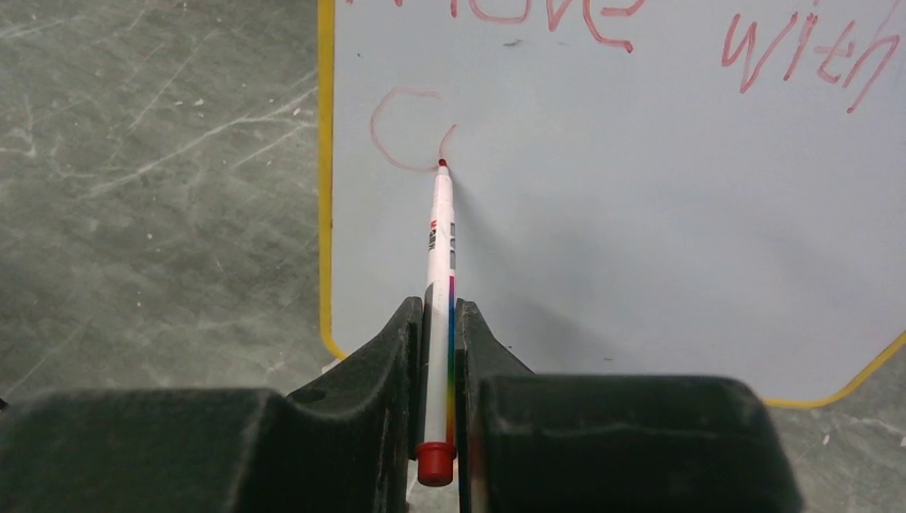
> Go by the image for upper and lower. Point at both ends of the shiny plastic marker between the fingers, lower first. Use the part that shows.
(434, 485) and (444, 159)
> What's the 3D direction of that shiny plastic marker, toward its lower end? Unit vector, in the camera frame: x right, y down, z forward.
x=0.00, y=0.64, z=-0.77
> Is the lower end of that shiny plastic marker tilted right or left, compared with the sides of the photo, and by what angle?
2° left
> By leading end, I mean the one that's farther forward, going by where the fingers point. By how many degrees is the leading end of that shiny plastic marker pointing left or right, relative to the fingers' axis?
1° left
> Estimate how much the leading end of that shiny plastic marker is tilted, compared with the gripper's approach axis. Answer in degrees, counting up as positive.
-10
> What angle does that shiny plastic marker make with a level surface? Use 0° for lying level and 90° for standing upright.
35°
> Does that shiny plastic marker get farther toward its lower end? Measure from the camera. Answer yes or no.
no
